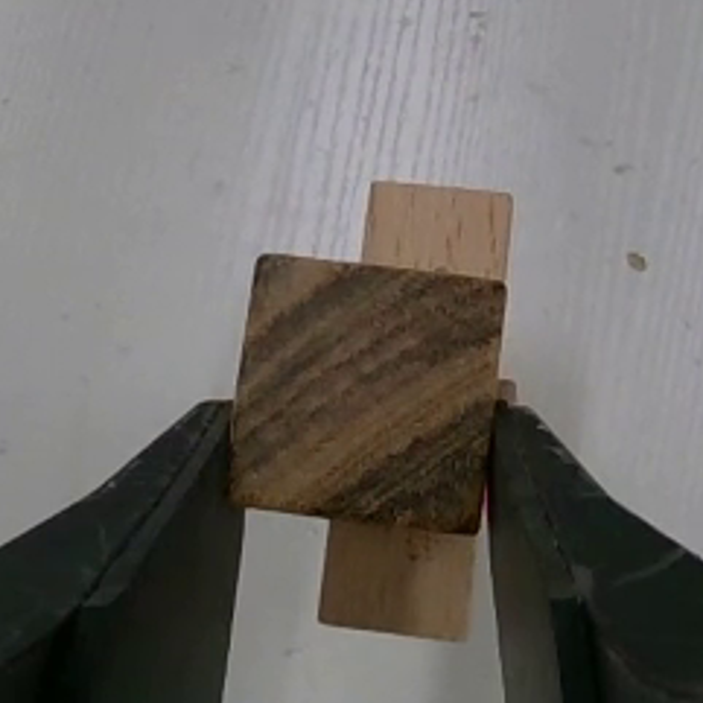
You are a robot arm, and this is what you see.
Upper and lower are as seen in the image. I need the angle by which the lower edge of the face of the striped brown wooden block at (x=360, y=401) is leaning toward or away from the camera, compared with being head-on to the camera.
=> Toward the camera by 6°
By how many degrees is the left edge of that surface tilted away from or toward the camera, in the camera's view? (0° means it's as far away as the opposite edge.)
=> Away from the camera by 5°
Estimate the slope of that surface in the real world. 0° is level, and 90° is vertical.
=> 3°
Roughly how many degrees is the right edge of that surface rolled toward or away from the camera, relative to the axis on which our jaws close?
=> Toward the camera by 3°
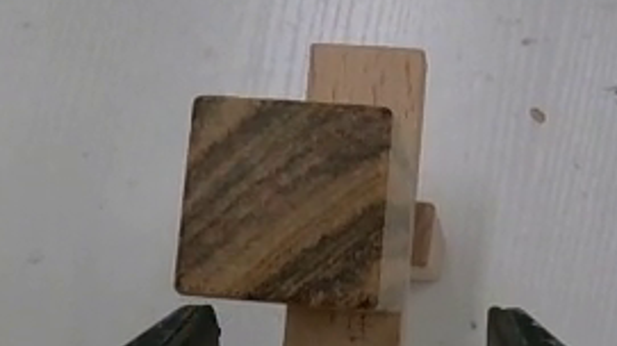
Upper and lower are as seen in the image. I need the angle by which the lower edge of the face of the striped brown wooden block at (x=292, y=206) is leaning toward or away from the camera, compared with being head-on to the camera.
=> Toward the camera by 6°
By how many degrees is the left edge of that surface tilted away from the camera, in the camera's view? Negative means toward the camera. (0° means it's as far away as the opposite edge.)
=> 9
